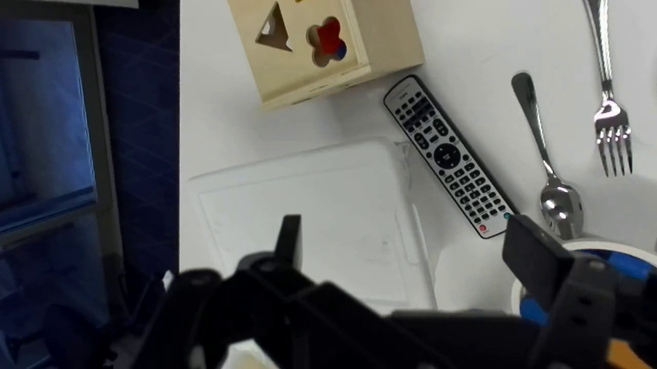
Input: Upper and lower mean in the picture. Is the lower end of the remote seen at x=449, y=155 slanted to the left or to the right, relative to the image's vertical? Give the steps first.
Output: Ends: lower x=503, y=233; upper x=399, y=81
Result: right
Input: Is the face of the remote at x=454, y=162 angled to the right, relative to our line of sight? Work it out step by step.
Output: Normal (right, down, forward): (-0.52, 0.30, -0.80)
Result: no
